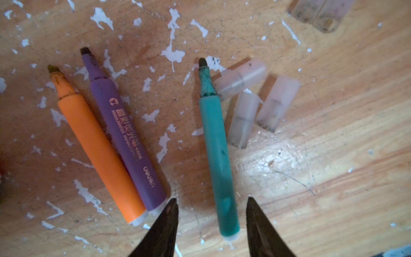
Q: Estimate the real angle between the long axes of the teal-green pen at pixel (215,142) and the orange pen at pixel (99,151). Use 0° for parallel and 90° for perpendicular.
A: 21°
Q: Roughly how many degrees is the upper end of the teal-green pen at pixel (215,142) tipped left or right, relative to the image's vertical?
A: Left by 9°
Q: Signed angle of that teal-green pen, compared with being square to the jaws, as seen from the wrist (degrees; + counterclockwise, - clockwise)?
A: 11
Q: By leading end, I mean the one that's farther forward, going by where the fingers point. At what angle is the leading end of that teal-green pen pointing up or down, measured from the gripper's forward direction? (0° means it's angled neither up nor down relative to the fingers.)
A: Up by 64°
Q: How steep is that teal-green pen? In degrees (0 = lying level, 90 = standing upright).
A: 3°
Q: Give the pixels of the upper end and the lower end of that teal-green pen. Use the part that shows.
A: (201,58) and (232,240)
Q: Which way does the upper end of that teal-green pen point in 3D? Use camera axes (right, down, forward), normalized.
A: (-0.18, -0.98, -0.04)
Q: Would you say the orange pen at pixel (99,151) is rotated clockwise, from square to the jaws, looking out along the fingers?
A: No
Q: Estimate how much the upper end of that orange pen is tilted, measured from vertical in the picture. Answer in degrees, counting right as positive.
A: -30
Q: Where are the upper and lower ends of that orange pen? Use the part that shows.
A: (49,65) and (141,222)
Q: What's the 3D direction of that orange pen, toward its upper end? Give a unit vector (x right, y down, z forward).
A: (-0.51, -0.86, -0.04)
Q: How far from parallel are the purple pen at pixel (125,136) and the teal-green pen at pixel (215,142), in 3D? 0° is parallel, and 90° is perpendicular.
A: 15°
